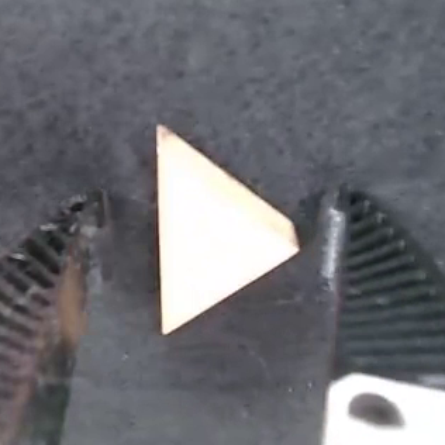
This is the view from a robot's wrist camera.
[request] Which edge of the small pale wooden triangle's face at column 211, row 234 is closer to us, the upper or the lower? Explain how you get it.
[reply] Normal (right, down, forward): x=-0.03, y=0.62, z=-0.79
Result: upper
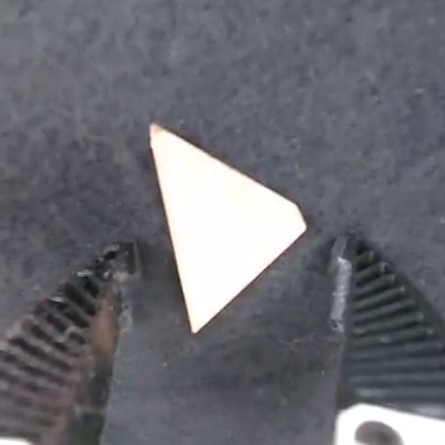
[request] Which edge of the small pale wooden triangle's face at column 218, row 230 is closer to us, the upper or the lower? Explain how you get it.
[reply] Normal (right, down, forward): x=0.06, y=0.53, z=-0.85
Result: upper
